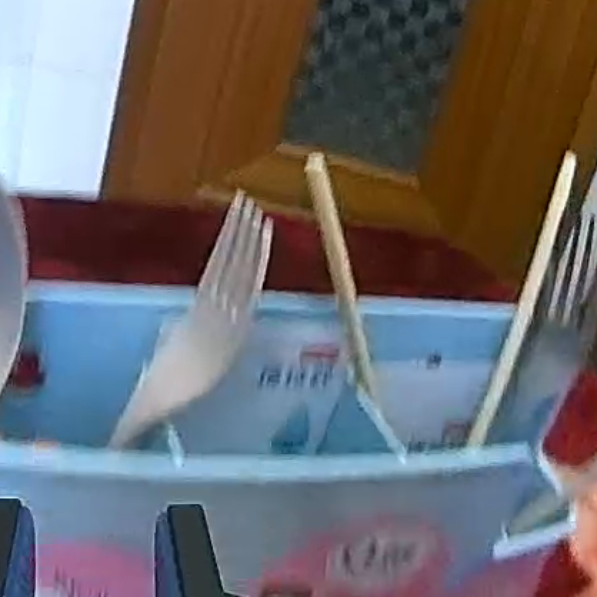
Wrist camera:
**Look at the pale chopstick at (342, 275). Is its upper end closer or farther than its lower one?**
Closer.

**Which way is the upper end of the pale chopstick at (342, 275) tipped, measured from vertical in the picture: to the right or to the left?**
To the left.

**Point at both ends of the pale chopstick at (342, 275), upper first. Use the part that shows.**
(312, 153) and (368, 398)

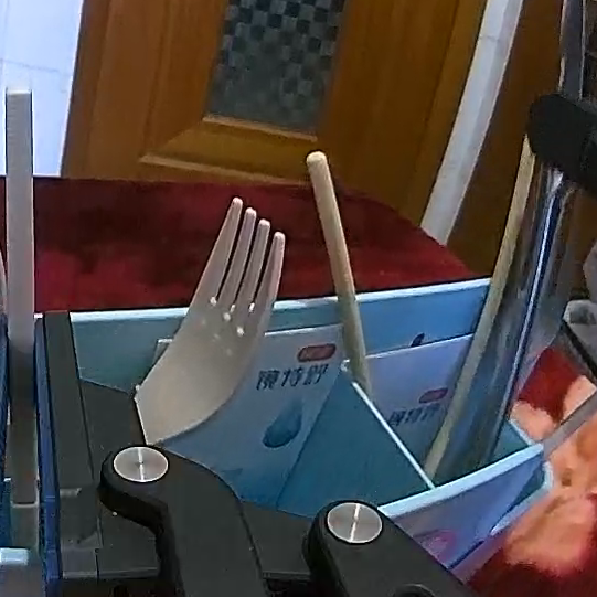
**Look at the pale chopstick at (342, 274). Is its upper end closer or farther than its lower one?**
Closer.

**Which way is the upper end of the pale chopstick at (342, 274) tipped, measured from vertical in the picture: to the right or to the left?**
To the left.

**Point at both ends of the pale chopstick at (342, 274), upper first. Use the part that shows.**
(314, 152) and (363, 398)

